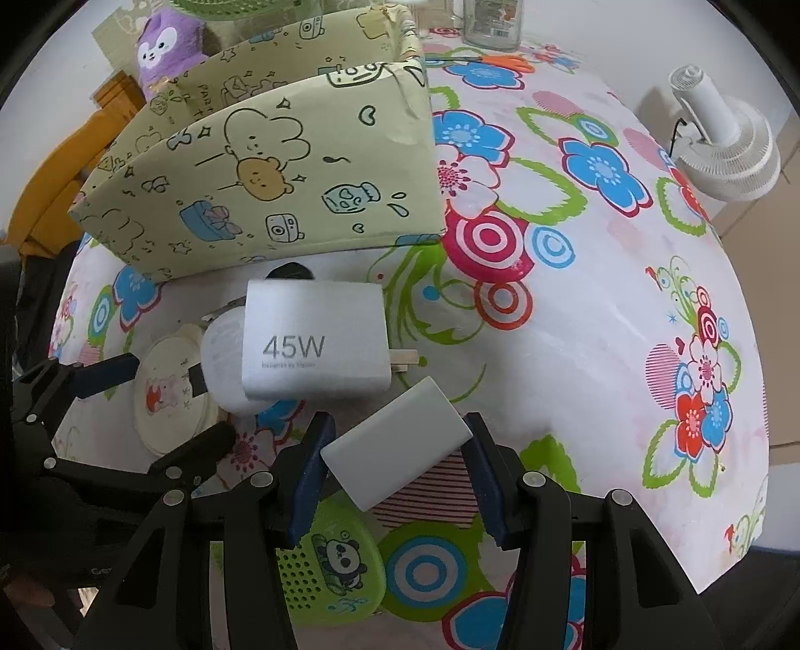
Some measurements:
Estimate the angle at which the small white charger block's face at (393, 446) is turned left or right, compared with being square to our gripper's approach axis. left by 3 degrees
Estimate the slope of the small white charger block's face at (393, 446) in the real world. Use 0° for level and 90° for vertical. 5 degrees
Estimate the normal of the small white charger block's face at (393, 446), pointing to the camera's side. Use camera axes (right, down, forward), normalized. x=-0.04, y=-0.27, z=-0.96
